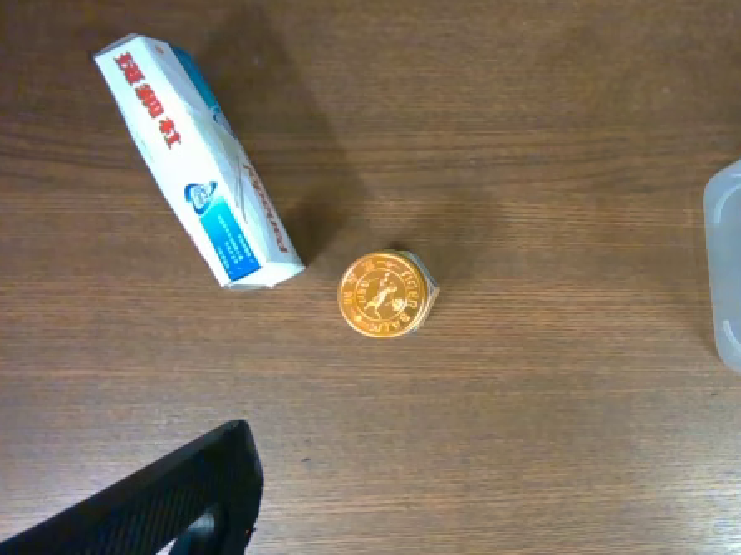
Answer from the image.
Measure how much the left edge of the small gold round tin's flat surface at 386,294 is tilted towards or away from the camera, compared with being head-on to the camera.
Away by 11 deg.
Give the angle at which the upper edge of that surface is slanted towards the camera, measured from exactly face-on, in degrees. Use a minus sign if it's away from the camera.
3
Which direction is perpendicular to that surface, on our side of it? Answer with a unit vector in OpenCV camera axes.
[-0.23, 0.03, -0.97]
